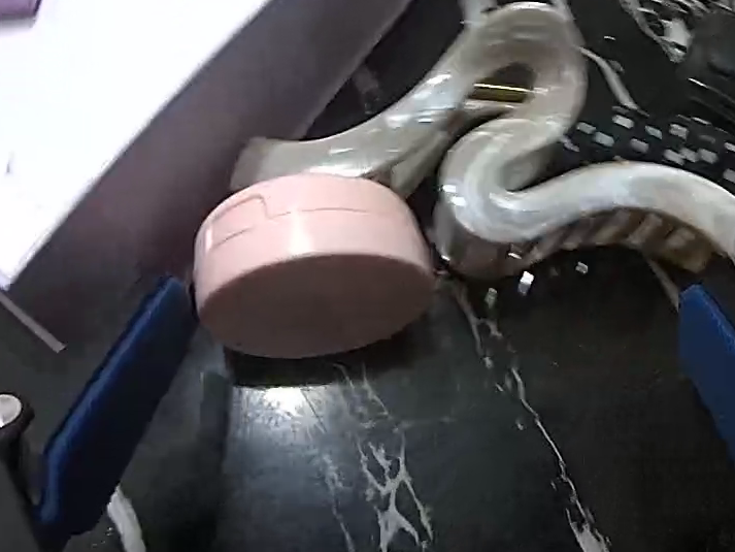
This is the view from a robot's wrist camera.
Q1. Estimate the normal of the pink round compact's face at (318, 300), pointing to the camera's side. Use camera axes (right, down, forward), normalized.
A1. [0.20, 0.85, -0.49]

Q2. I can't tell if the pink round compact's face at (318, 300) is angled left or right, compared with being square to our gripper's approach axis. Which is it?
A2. Right.

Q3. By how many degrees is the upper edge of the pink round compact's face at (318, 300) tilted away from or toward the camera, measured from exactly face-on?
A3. Toward the camera by 61°.

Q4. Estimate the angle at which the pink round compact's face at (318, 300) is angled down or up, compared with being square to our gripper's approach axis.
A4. Down by 29°.

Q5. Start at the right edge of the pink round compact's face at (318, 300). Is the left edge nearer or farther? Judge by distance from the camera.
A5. Nearer.

